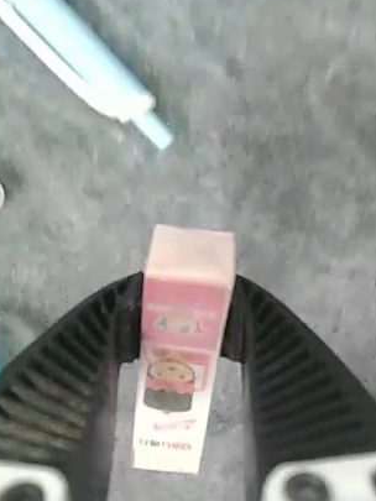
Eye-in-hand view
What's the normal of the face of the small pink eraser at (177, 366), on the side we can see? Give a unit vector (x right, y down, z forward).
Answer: x=-0.04, y=0.62, z=-0.79
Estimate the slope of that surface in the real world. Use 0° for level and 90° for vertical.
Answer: 20°
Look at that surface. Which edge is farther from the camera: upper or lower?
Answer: lower
